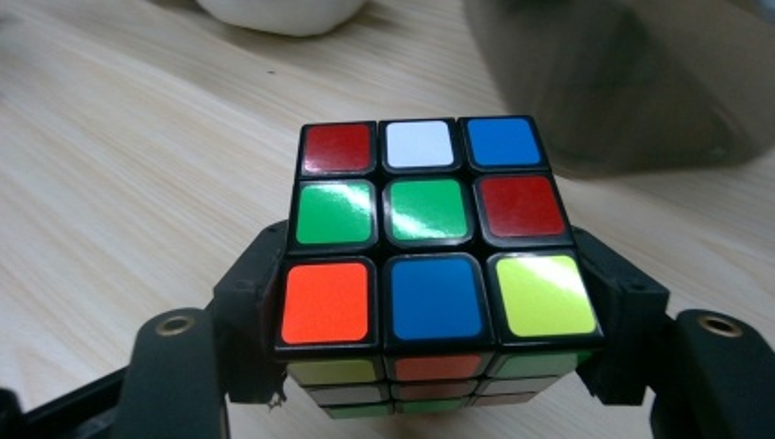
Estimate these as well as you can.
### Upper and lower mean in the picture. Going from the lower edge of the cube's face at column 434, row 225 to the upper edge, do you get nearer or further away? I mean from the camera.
further away

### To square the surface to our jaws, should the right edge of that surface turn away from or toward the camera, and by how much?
turn it away from the camera by 2 degrees

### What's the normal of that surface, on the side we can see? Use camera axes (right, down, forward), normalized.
x=-0.02, y=-0.54, z=-0.84

